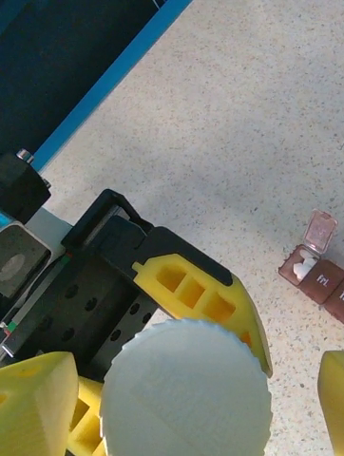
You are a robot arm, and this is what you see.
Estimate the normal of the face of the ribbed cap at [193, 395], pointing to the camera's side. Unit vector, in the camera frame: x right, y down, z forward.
[-0.06, -0.31, -0.95]

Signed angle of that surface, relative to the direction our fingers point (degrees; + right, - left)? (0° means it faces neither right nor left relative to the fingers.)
0

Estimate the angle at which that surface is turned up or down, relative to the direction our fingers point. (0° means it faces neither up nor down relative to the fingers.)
44 deg up.

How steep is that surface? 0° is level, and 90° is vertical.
28 deg.

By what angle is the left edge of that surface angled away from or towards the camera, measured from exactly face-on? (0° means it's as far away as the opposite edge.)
0 deg.

